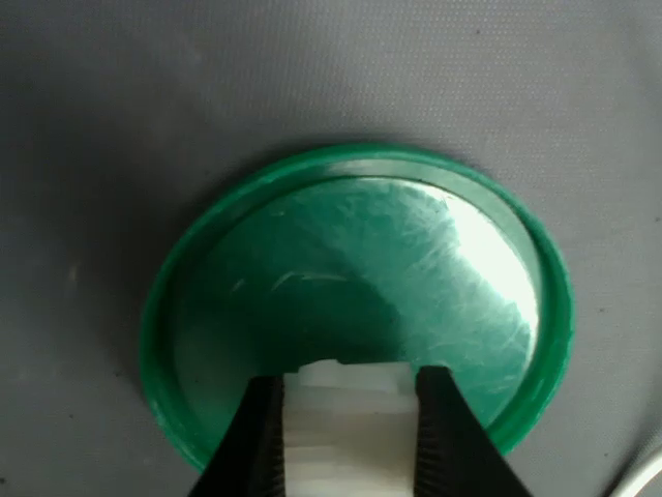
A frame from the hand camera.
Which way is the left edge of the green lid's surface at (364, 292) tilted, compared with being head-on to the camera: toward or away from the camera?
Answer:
Toward.
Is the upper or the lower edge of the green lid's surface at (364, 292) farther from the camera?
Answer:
Lower.
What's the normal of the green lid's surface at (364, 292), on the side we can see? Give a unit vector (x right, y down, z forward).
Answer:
[0.10, 0.41, -0.91]
